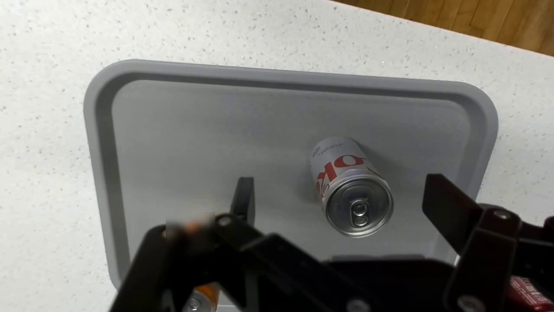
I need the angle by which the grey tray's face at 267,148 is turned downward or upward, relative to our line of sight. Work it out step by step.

Normal (right, down, forward): (0.02, 0.38, -0.93)
Result: 21 degrees down.

